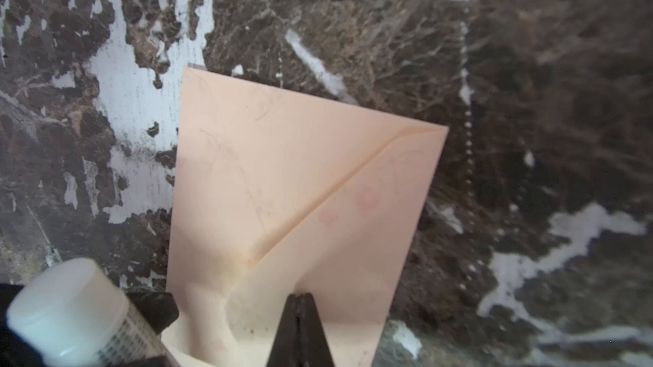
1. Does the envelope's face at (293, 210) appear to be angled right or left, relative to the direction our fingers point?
Left.
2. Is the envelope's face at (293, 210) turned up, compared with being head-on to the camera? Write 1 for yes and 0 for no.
0
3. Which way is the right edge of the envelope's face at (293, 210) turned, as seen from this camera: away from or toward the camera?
Toward.
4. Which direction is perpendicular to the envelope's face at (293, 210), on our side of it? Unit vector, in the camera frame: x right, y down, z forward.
(-0.26, 0.25, -0.93)
